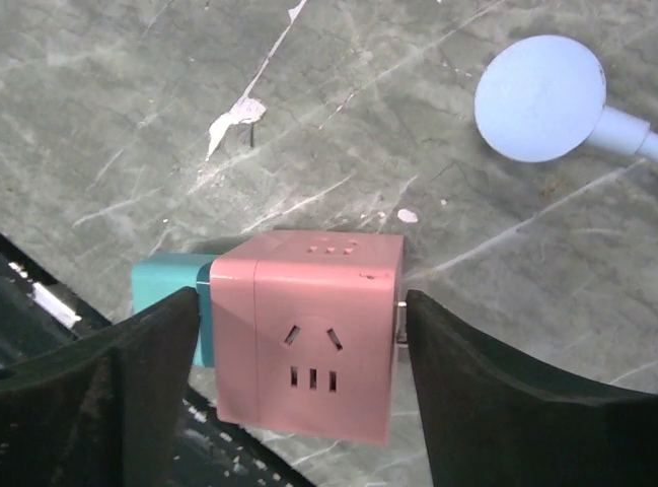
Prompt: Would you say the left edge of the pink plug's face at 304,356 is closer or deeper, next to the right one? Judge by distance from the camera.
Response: deeper

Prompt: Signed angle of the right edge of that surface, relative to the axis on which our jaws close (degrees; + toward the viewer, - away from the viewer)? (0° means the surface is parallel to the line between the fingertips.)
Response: 11

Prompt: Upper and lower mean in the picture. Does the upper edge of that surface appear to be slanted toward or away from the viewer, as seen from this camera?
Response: toward

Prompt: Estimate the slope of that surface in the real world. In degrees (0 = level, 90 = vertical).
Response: 0 degrees

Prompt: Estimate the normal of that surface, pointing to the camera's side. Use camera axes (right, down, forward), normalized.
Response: x=-0.18, y=0.21, z=-0.96

